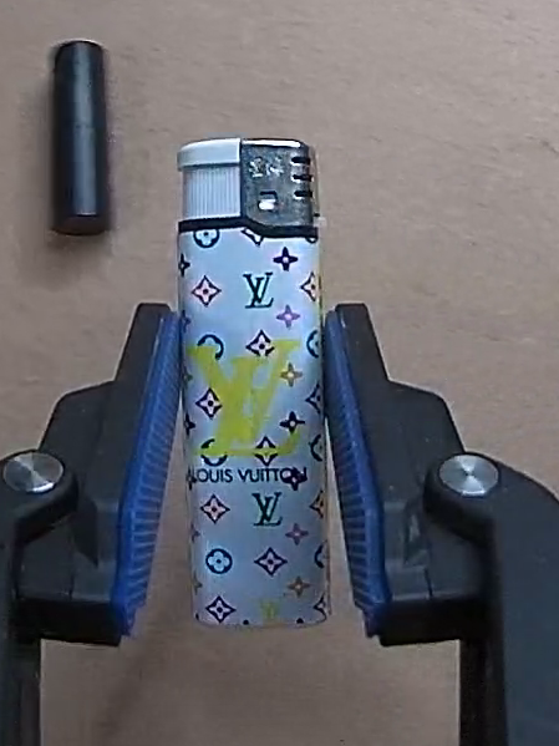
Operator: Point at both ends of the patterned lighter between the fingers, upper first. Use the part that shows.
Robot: column 244, row 138 and column 260, row 626
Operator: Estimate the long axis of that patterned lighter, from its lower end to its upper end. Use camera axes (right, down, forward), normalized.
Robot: (-0.04, -1.00, 0.00)
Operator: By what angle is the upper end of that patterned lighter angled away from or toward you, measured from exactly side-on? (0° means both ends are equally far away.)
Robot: 1 deg toward me
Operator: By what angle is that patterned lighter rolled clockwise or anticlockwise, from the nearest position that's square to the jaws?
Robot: 2 deg anticlockwise
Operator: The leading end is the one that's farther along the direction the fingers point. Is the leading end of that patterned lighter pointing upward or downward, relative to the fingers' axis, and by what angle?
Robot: 57 deg upward
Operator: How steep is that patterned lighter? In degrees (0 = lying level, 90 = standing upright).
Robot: 6 deg
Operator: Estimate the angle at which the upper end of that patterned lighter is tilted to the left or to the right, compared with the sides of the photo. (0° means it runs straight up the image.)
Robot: 2 deg to the left
